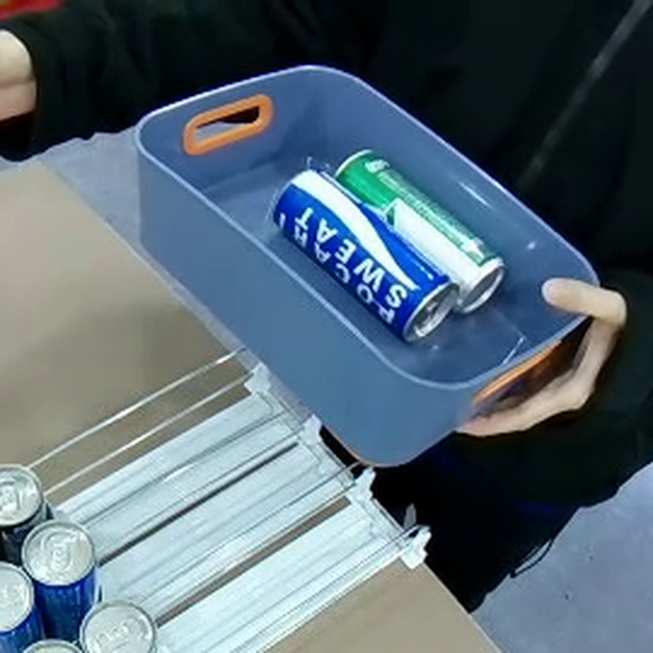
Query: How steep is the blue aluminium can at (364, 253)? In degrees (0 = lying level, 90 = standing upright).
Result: 2°
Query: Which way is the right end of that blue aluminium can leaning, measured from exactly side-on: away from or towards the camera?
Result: towards
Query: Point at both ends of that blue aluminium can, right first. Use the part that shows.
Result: (440, 323) and (285, 186)
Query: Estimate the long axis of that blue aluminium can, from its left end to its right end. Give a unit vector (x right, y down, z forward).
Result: (0.67, 0.65, -0.36)
